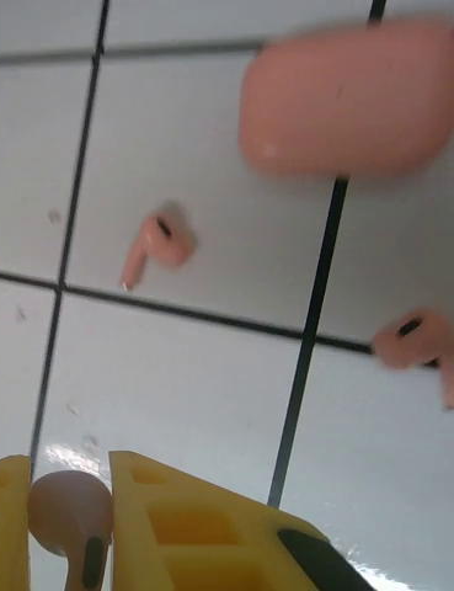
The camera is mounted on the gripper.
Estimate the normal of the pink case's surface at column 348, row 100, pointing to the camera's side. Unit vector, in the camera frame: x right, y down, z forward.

[-0.20, -0.03, -0.98]

